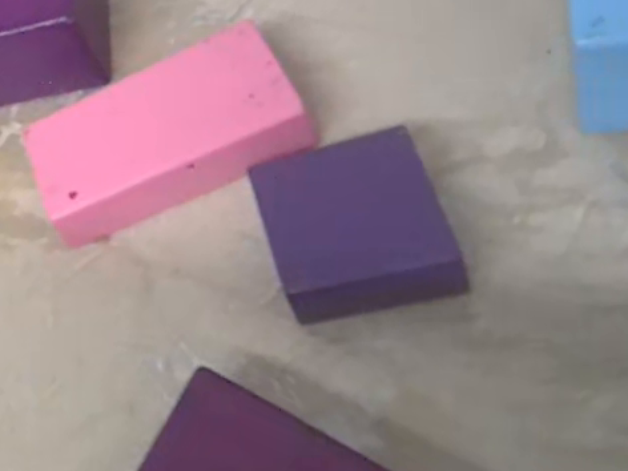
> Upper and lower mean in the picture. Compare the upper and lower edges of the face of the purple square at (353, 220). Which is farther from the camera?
Upper.
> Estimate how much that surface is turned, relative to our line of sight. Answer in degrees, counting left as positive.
9
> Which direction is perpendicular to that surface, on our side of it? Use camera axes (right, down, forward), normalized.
x=-0.16, y=-0.44, z=-0.89
